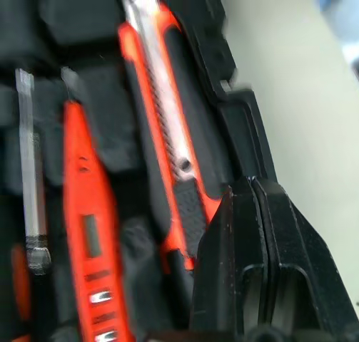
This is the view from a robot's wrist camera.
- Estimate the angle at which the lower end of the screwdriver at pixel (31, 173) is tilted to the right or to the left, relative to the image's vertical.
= right by 5 degrees
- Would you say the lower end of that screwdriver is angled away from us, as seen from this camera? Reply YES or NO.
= NO
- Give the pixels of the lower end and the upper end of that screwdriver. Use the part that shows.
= (40, 274) and (23, 69)
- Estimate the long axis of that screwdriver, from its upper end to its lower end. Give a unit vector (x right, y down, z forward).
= [0.18, 0.95, -0.24]
